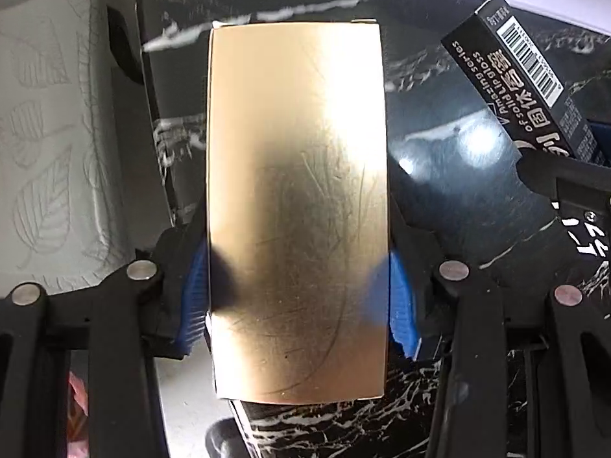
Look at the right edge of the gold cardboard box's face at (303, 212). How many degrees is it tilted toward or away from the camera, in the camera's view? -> Away from the camera by 2 deg
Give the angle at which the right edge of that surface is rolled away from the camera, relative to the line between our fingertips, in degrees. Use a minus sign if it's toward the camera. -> 0
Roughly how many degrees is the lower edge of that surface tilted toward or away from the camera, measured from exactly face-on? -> Away from the camera by 5 deg
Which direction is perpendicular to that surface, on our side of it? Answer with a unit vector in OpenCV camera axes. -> x=0.05, y=0.12, z=-0.99
